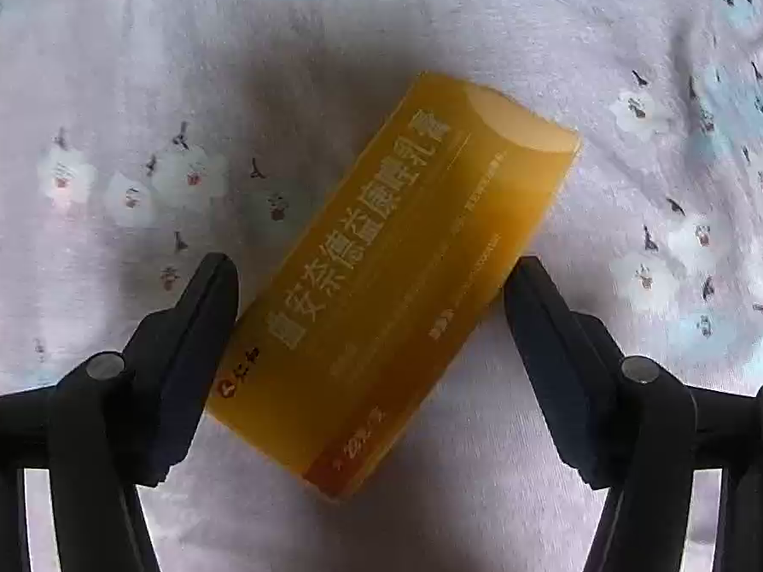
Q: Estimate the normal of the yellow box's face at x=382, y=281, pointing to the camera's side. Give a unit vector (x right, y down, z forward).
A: [-0.09, -0.13, -0.99]
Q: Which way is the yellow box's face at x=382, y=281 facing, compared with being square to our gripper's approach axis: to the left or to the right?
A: Left.
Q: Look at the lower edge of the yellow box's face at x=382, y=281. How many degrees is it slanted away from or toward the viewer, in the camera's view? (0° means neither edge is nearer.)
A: 8° toward.
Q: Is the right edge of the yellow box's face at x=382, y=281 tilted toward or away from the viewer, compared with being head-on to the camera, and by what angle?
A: 5° toward.
